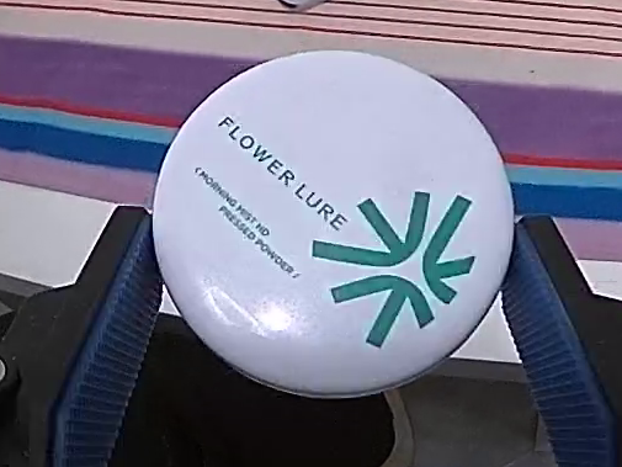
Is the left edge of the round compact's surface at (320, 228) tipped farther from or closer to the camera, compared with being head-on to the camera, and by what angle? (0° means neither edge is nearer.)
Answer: 1 degree closer to the camera
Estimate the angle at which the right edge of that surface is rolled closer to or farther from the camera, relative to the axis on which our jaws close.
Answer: 1 degree farther from the camera
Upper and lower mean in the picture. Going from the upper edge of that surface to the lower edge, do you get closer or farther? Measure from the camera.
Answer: closer
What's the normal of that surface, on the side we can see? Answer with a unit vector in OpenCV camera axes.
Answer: (0.00, -0.28, -0.96)
